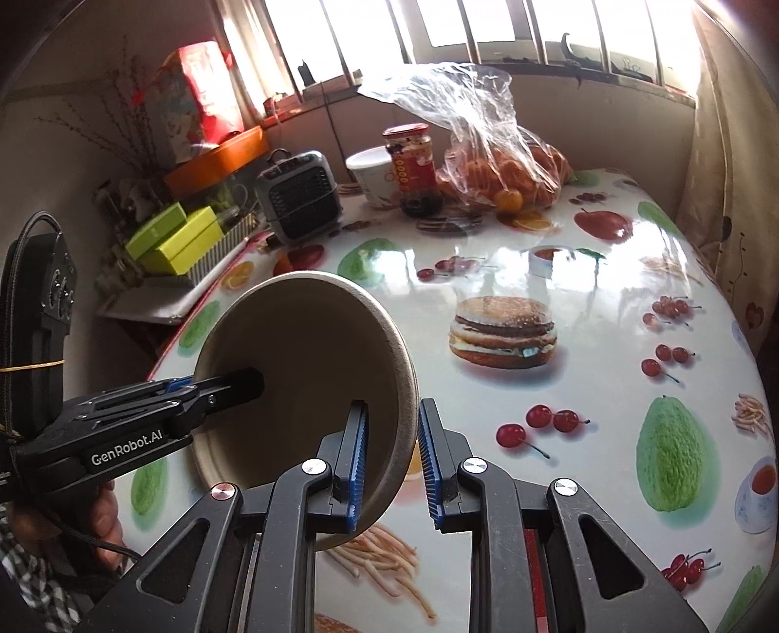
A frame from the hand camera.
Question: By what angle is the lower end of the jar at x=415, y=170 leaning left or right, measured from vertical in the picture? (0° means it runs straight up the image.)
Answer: 12 degrees right.

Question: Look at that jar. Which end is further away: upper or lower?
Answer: Lower.

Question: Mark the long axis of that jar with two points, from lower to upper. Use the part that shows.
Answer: x=424, y=217 and x=405, y=124

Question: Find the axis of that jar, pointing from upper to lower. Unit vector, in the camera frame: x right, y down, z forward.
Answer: [0.22, 0.69, 0.69]

